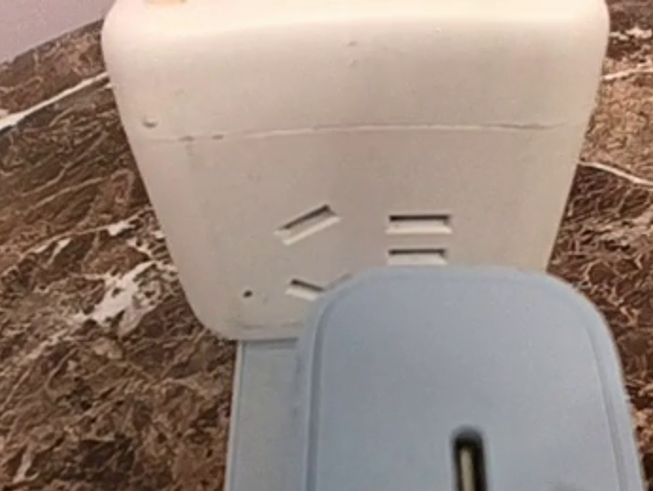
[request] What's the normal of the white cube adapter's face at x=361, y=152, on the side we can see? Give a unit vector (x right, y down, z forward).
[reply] [-0.02, 0.70, -0.72]
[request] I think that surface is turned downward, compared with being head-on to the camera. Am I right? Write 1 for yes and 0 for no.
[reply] 1
